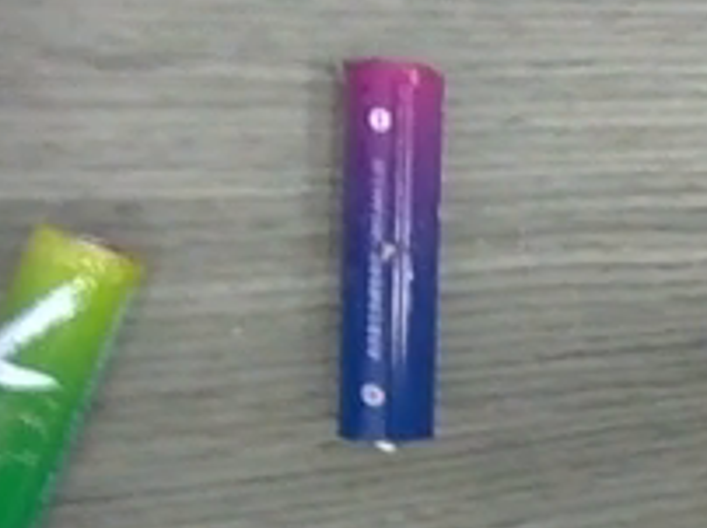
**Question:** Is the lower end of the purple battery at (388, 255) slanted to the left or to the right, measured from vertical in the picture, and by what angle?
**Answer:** 1 degree to the left

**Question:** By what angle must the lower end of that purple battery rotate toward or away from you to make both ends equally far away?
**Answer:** turn it 2 degrees away from me

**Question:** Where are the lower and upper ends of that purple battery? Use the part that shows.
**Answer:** (385, 445) and (392, 61)

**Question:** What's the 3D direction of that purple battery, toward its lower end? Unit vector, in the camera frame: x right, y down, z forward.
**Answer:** [-0.03, 1.00, -0.02]

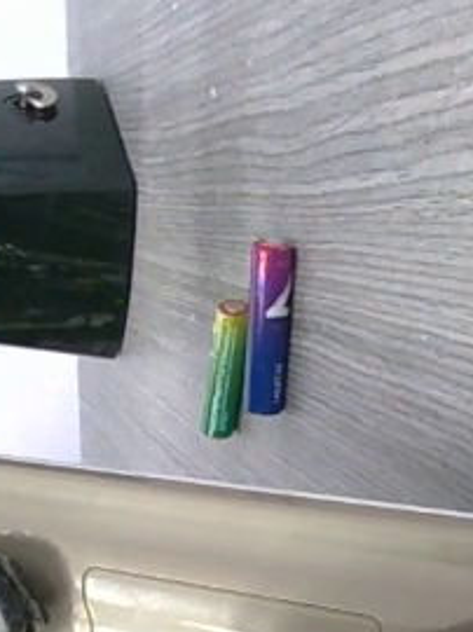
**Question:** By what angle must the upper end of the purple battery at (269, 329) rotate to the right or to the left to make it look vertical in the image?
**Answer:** turn it 3 degrees to the left

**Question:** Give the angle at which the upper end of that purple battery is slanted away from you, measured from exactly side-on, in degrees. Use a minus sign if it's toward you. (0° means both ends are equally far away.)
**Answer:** -12

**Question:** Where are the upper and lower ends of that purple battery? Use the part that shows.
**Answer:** (273, 242) and (265, 413)

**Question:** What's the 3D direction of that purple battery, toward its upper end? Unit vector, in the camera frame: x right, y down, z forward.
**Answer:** [0.04, -0.98, -0.20]

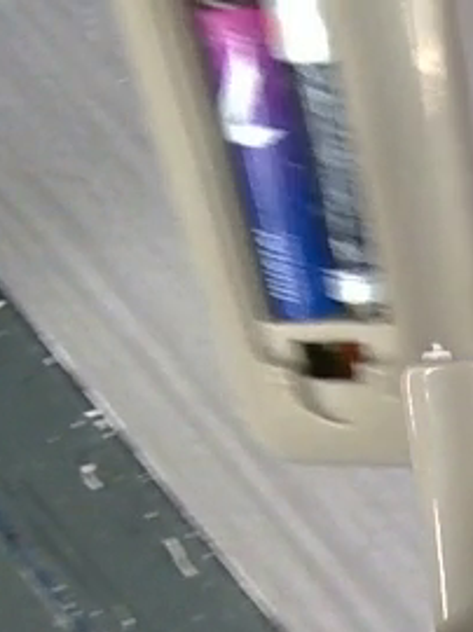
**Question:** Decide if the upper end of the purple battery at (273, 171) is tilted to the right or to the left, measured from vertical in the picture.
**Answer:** to the left

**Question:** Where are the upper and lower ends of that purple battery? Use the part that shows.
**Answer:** (230, 4) and (312, 320)

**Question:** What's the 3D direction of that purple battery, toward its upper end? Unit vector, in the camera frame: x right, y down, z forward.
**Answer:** [-0.25, -0.96, -0.13]

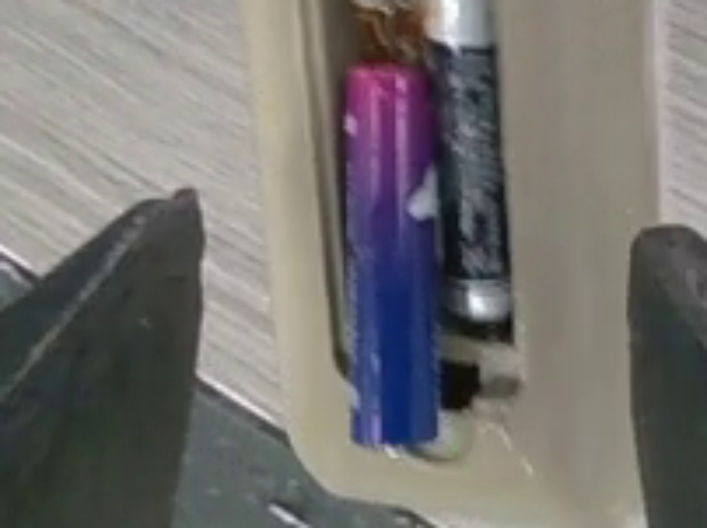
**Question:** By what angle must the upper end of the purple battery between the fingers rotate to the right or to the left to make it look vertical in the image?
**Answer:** 0 degrees

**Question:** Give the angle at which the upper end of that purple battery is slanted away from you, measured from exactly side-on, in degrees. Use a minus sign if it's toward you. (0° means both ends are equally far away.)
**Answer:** -16

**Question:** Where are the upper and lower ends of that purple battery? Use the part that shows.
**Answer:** (395, 64) and (393, 446)

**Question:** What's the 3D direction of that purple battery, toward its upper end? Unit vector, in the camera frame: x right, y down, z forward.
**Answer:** [0.00, -0.96, -0.28]

